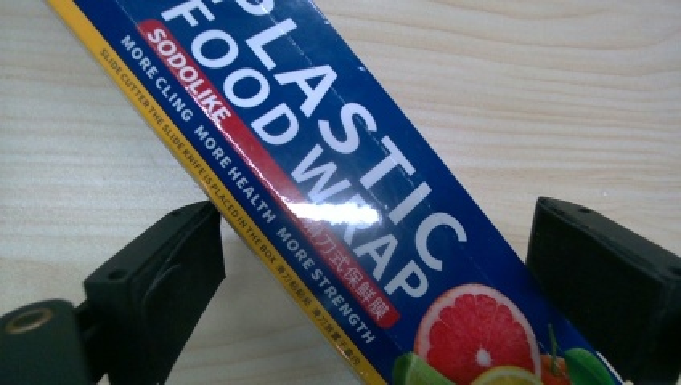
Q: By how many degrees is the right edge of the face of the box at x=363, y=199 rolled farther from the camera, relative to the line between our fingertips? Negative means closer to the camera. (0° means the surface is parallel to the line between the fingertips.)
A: 13
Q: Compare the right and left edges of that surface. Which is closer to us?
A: left
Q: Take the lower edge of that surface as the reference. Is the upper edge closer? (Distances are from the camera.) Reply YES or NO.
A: NO
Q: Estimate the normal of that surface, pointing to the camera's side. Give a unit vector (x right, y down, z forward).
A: [0.22, -0.17, -0.96]
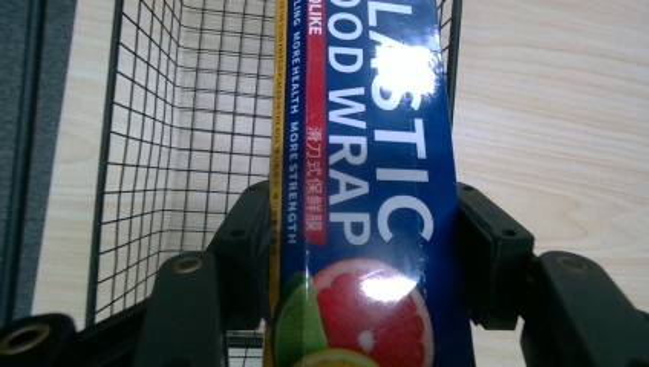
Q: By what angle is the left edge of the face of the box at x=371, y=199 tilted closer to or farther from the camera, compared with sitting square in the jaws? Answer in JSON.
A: {"direction": "closer", "degrees": 7}
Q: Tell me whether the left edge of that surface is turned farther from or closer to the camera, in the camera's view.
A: closer
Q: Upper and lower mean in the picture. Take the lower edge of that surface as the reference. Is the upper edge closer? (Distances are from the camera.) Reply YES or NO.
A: NO
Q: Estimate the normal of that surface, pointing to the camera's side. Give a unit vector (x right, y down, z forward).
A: [0.12, -0.25, -0.96]
